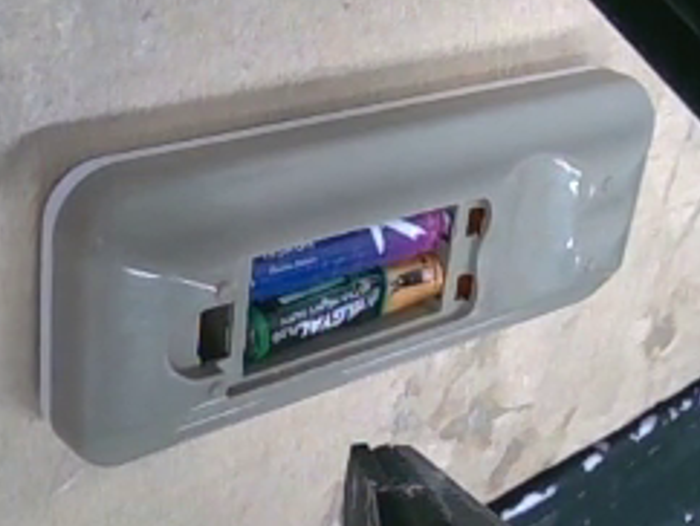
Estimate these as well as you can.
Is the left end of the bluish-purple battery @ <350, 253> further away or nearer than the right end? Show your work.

Ends: left <248, 280>; right <453, 225>
Axis, right to left (right, down, forward): (-0.74, 0.20, -0.64)
Result: nearer

